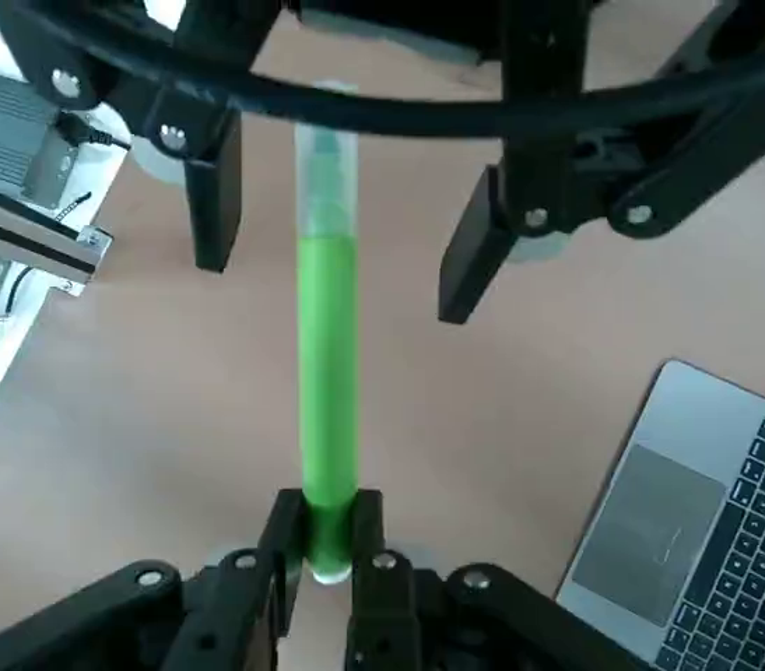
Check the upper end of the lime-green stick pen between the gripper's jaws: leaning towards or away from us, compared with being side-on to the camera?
towards
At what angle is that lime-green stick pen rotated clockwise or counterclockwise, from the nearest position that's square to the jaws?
1° CW
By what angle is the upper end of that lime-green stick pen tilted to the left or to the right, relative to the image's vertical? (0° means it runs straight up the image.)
0°
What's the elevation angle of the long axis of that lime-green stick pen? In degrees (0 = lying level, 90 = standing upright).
26°
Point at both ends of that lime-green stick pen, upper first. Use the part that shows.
(327, 126) and (330, 582)
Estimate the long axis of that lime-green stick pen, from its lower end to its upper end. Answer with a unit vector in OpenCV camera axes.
(0.03, -0.94, -0.33)
